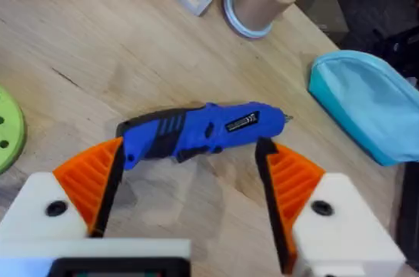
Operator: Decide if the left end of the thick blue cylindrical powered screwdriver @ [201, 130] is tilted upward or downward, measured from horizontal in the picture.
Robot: downward
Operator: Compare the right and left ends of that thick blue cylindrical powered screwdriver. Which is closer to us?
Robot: the left end
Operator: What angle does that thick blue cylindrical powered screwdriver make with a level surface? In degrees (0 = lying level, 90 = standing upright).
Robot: 4 degrees
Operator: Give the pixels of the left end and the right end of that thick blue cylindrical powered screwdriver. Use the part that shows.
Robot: [118, 143] and [288, 116]
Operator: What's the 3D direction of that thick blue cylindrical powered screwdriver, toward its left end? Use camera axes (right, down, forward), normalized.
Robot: x=-0.86, y=0.15, z=-0.49
